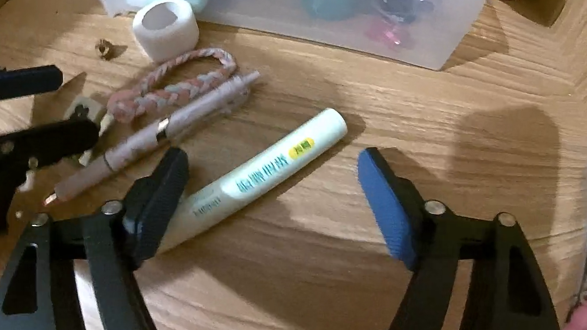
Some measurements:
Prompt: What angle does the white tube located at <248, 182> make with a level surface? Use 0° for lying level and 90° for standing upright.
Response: 0 degrees

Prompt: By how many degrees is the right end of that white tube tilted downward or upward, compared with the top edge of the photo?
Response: Up by 33 degrees

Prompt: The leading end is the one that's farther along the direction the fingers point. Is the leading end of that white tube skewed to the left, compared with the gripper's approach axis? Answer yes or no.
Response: No

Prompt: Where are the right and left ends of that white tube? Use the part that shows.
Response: <341, 116> and <151, 241>

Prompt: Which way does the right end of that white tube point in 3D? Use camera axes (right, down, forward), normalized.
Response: [0.79, -0.58, 0.22]

